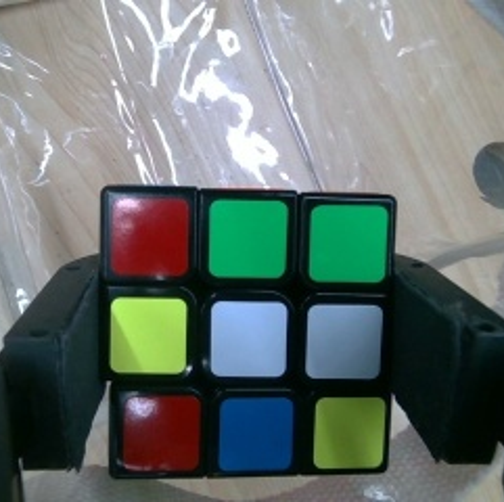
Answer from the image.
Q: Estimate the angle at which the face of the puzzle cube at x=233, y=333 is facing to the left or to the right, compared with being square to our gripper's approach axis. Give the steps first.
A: Normal (right, down, forward): x=0.13, y=0.03, z=-0.99
Fingers: x=-0.11, y=-0.31, z=0.95
Result: 1° right.
